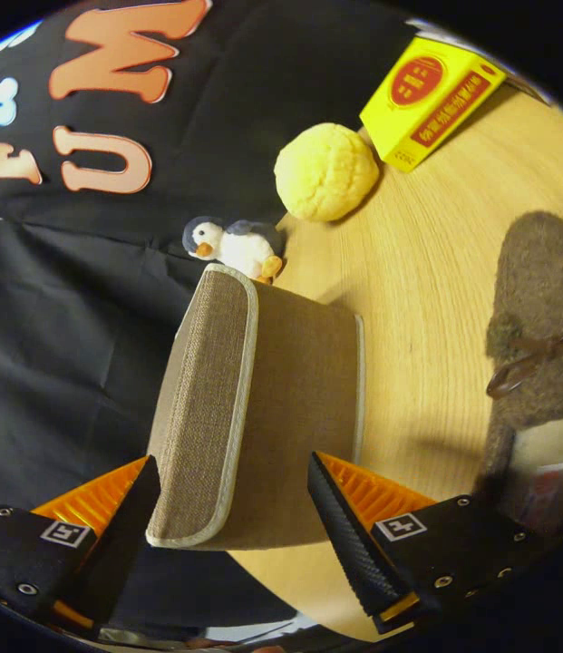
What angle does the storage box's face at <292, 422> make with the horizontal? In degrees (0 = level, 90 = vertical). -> 85 deg.
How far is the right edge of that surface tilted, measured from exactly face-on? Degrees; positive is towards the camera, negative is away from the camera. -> -37
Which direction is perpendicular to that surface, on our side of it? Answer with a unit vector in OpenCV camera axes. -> [0.56, -0.36, -0.75]
